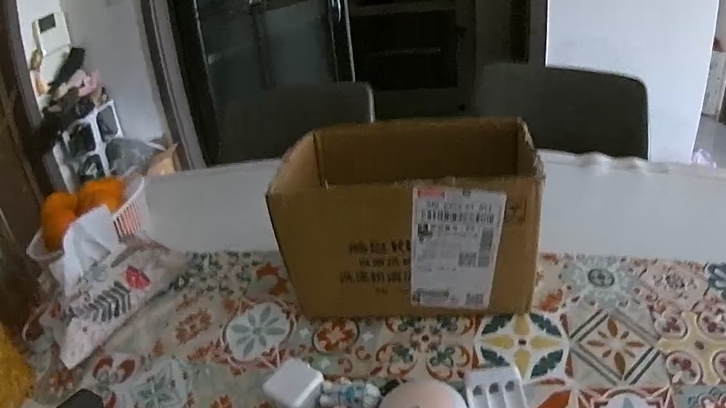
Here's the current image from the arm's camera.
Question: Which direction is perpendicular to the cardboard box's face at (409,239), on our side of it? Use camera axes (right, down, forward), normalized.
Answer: (-0.16, 0.52, -0.84)

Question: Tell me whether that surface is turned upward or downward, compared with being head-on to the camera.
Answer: Downward.

